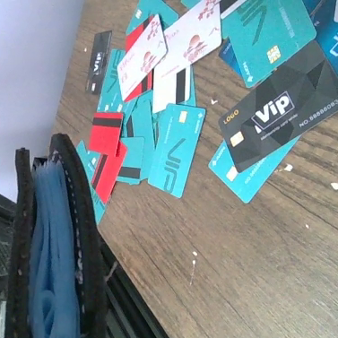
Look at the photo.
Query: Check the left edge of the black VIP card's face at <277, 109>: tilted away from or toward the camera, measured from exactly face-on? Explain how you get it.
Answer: Normal (right, down, forward): (-0.76, -0.09, -0.64)
Result: away from the camera
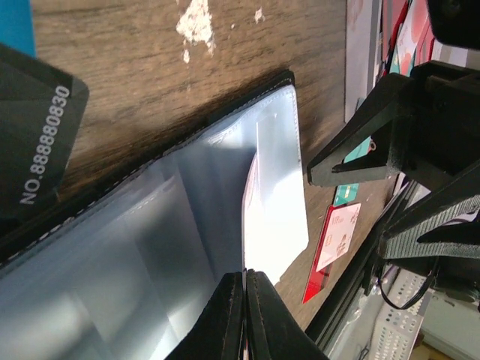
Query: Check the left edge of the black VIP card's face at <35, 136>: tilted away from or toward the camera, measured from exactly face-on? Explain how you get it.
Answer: Normal (right, down, forward): (0.77, 0.24, -0.59)
Result: toward the camera
